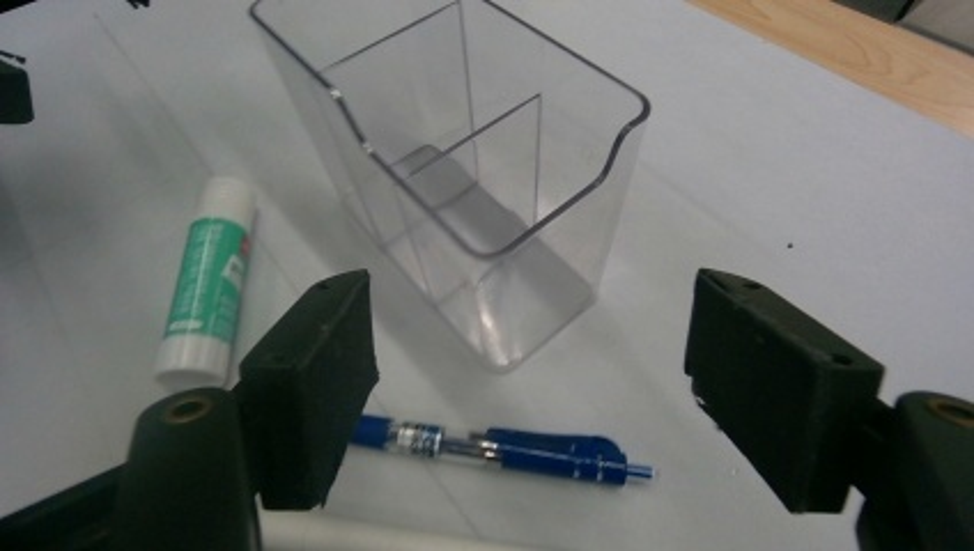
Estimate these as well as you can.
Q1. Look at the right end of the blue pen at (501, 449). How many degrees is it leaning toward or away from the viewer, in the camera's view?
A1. Toward by 5°.

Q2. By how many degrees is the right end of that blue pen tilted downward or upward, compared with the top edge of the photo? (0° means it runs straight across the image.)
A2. Down by 6°.

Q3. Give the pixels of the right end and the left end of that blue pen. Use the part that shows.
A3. (653, 465) and (353, 432)

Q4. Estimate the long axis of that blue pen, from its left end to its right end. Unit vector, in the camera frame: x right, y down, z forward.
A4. x=0.99, y=0.06, z=-0.14

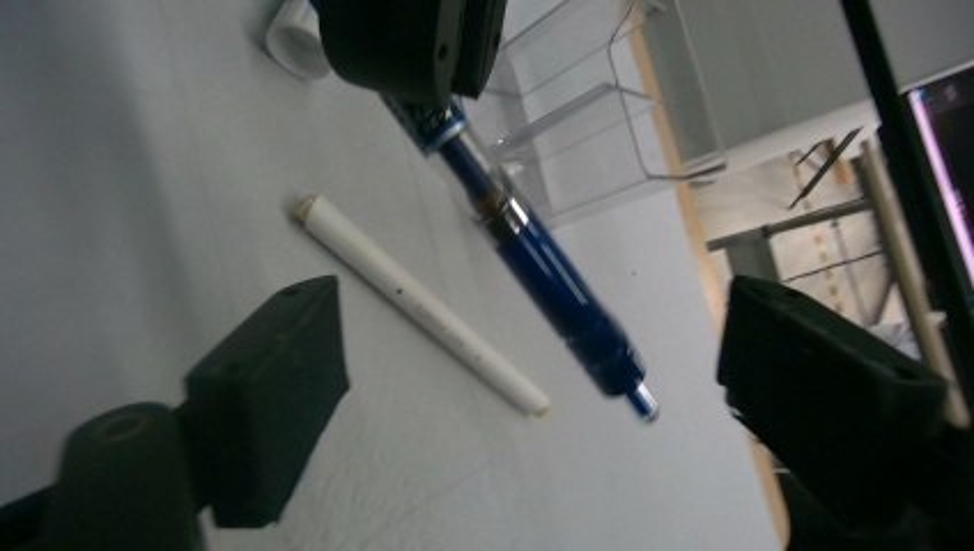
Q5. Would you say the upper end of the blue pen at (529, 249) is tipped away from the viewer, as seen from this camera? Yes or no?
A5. No.

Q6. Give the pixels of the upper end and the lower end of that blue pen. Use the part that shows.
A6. (407, 79) and (651, 420)

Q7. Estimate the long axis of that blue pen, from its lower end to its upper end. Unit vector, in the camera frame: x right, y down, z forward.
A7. x=-0.59, y=-0.79, z=-0.17

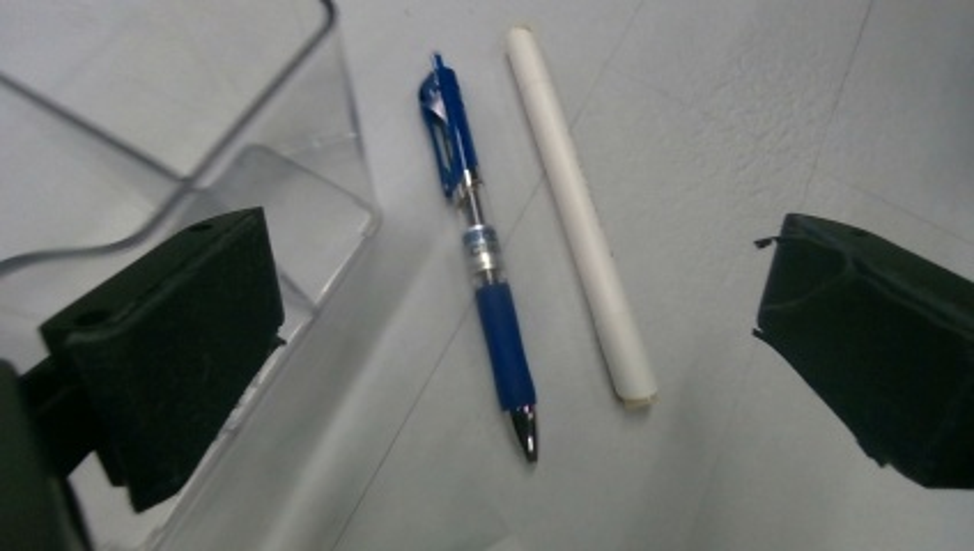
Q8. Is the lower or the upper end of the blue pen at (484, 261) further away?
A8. Upper.

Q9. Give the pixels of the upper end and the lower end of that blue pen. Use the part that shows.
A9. (431, 57) and (536, 460)

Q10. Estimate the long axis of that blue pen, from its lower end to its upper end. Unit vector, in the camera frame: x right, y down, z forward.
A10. x=-0.24, y=-0.92, z=0.31

